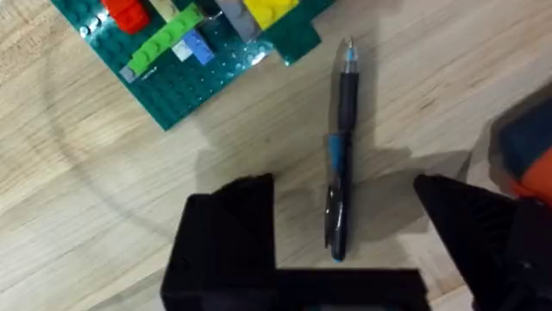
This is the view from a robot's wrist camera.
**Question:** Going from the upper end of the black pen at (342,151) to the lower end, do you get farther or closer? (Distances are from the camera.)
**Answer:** farther

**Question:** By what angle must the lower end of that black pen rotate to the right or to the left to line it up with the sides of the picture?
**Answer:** turn it 5 deg right

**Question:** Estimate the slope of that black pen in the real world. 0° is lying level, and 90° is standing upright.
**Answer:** 1 deg

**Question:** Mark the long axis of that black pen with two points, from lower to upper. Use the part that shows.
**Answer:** (334,260) and (352,39)

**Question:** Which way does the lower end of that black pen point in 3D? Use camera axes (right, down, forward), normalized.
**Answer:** (-0.01, 0.95, 0.30)

